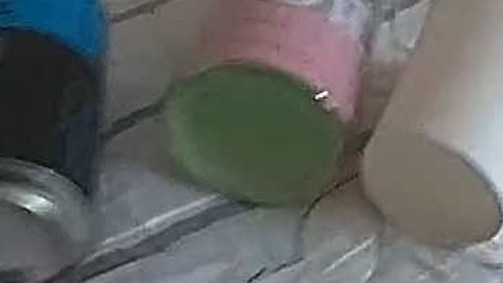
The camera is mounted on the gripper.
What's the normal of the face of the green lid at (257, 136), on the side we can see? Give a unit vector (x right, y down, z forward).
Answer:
(-0.20, 0.64, -0.74)
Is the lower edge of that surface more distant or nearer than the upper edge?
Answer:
More distant.
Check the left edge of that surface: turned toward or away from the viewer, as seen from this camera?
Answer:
Away from the viewer.
